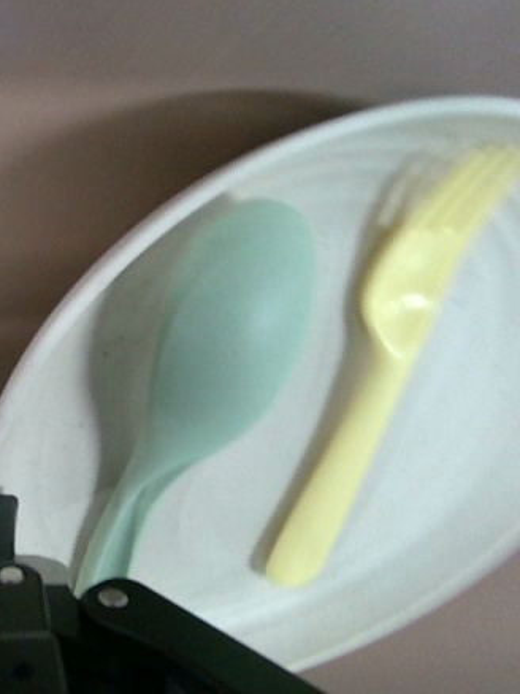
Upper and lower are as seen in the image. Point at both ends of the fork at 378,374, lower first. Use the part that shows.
291,591 and 470,139
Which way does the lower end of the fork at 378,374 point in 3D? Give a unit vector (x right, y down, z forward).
x=-0.23, y=0.87, z=0.44
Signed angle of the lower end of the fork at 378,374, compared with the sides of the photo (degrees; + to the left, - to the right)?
22
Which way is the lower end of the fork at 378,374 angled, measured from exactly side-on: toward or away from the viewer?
Away from the viewer.
